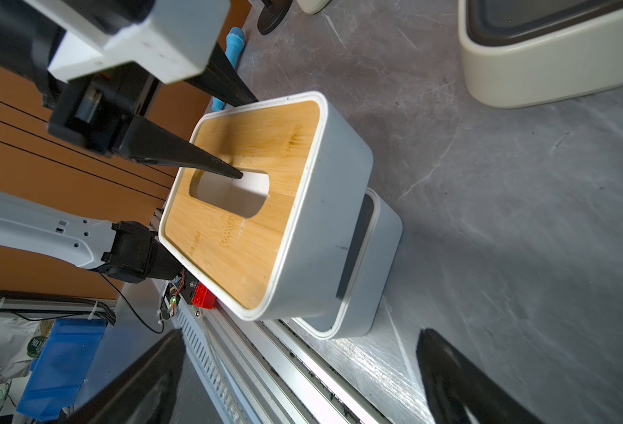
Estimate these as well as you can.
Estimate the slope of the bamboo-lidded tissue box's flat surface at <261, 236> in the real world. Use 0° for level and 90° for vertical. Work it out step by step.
Normal (right, down, forward): x=-0.60, y=-0.26, z=-0.75
Up: x=-0.60, y=-0.32, z=-0.74
Result: 3 degrees
